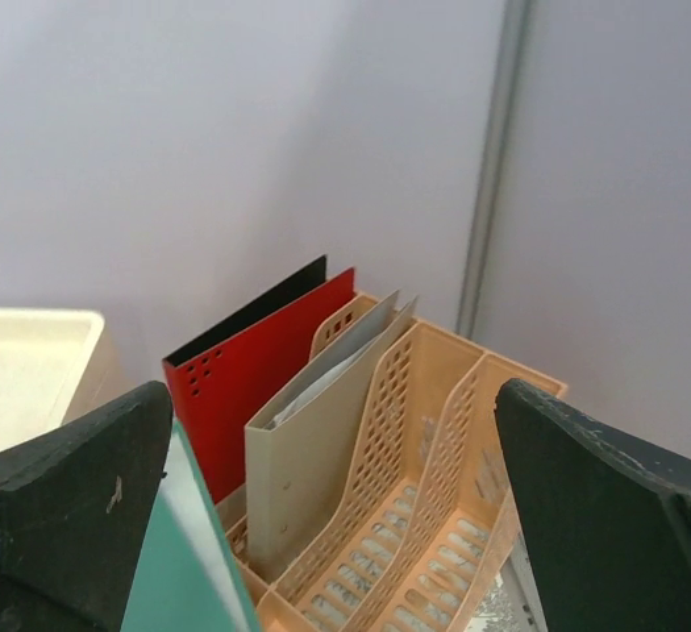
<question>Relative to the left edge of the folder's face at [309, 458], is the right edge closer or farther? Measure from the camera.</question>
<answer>farther</answer>
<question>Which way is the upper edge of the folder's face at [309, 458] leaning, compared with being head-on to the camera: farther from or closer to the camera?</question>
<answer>closer</answer>
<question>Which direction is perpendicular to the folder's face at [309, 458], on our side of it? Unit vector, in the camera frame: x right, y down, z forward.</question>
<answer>x=0.76, y=0.44, z=-0.48</answer>
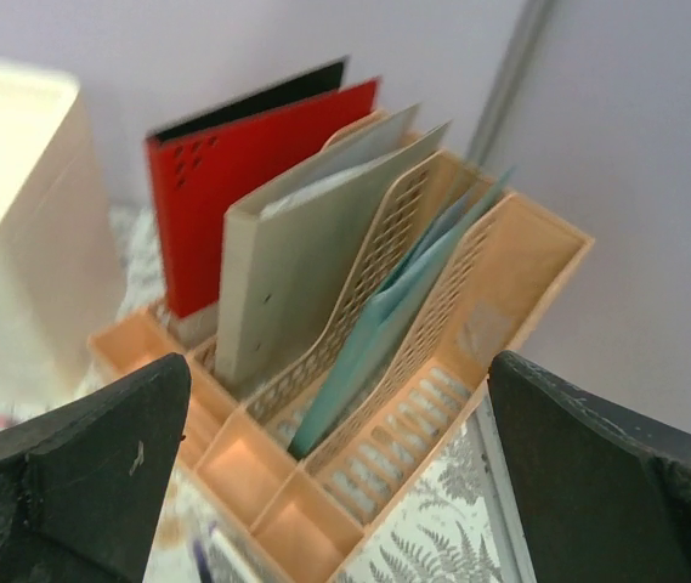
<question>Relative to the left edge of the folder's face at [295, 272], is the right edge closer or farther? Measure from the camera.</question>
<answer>farther</answer>
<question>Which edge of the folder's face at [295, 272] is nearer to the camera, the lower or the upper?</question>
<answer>upper</answer>
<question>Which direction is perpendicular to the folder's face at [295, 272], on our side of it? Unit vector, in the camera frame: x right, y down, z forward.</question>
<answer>x=0.68, y=0.65, z=-0.34</answer>
